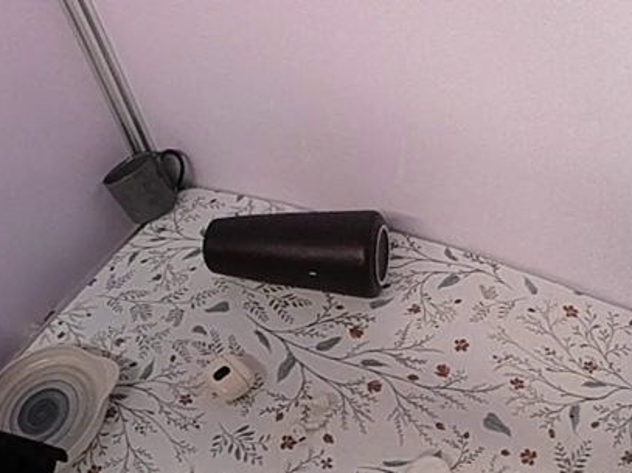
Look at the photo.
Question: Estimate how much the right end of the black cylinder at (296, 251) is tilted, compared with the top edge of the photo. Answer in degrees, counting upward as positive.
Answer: -5

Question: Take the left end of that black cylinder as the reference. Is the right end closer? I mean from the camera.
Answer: Yes.

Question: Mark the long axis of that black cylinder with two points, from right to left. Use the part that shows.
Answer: (389, 260) and (204, 244)

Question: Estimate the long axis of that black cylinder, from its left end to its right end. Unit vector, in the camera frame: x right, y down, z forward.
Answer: x=0.92, y=0.06, z=-0.39

